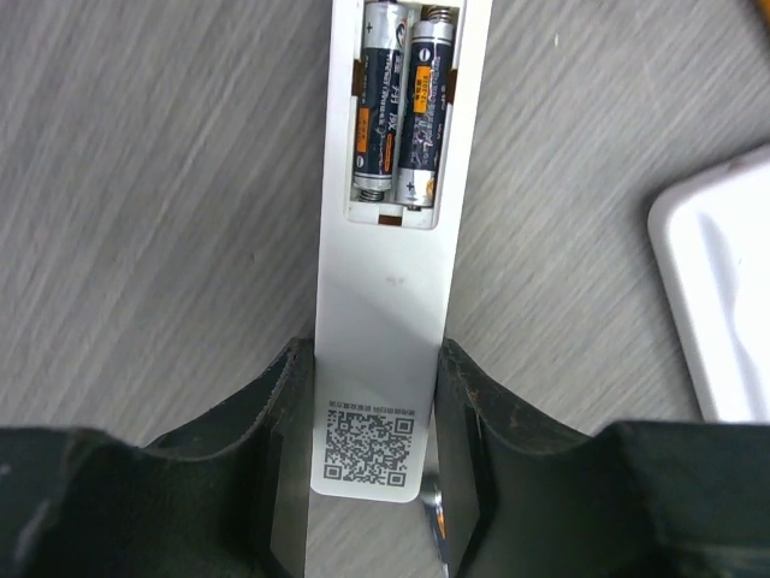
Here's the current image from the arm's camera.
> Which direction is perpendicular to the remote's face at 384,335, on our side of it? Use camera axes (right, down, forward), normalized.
(-0.01, 0.29, -0.96)
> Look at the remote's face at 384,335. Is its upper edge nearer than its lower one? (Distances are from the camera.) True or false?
true
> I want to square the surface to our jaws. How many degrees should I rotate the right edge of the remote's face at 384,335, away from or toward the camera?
turn it away from the camera by 1°
